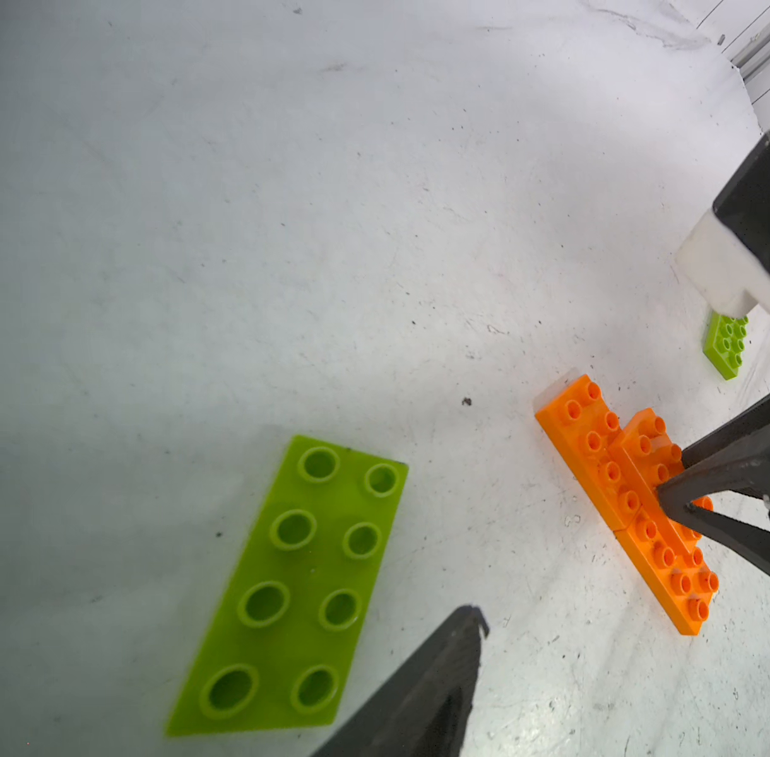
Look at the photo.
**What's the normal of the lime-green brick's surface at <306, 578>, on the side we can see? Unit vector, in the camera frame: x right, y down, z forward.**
x=0.26, y=-0.34, z=-0.91

